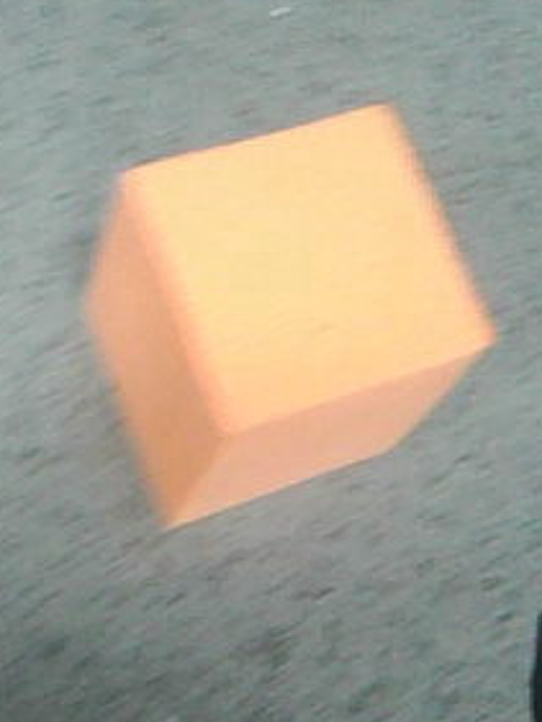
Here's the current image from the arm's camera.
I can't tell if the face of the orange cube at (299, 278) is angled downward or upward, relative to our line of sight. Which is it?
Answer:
Upward
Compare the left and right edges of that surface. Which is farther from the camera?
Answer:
The right edge
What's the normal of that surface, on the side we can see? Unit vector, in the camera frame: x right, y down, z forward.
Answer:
[0.25, -0.41, -0.88]
